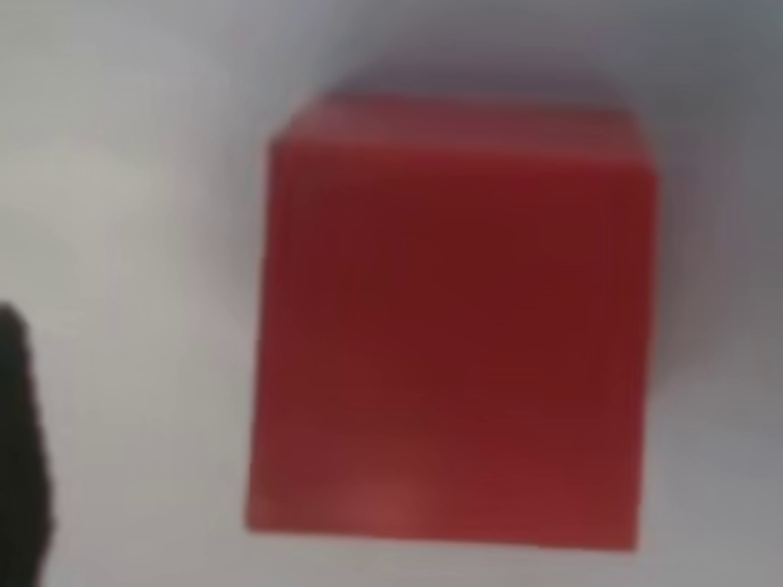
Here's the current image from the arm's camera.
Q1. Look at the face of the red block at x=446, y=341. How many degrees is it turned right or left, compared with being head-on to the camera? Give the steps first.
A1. Normal (right, down, forward): x=-0.10, y=0.18, z=-0.98
Result: left by 4°

